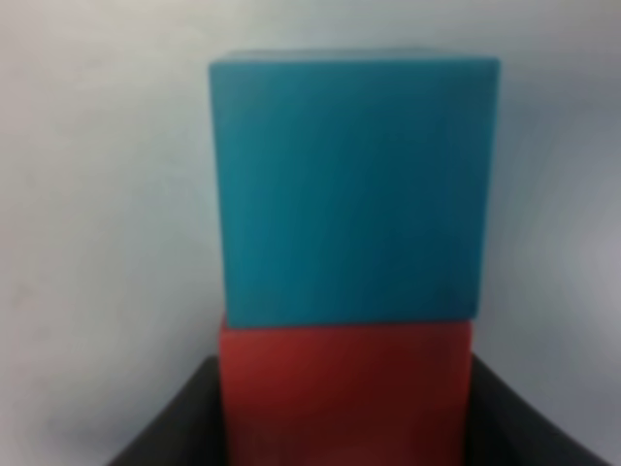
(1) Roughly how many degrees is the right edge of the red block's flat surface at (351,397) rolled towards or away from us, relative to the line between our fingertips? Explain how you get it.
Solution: Normal (right, down, forward): x=0.06, y=0.29, z=-0.96
Line between the fingertips: x=1.00, y=0.01, z=0.03
Result: Away from us by 2 degrees.
